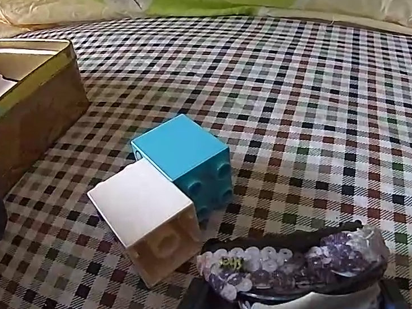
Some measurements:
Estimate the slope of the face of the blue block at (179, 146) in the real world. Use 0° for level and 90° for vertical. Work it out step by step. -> Normal (right, down, forward): (-0.12, -0.75, -0.65)
Up: (-0.11, -0.74, -0.66)
Result: 1 degree
